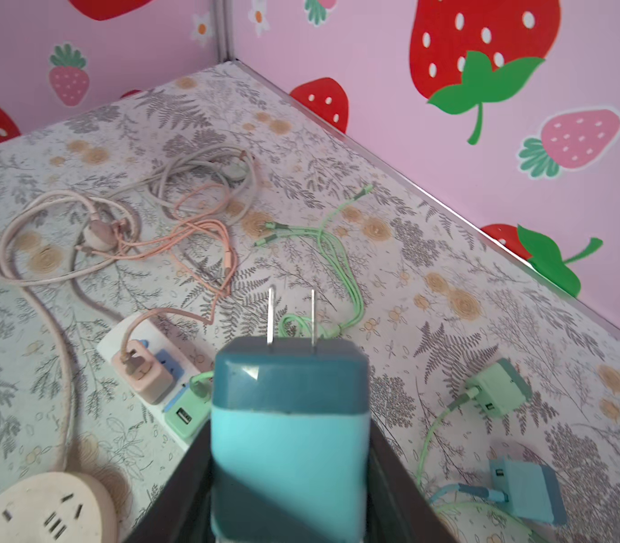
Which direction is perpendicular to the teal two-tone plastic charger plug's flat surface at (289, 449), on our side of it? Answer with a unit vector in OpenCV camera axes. (0.03, 0.01, -1.00)
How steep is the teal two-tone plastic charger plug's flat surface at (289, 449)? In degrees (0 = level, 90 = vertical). 34°
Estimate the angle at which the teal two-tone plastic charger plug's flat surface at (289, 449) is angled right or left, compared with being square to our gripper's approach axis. left by 3°
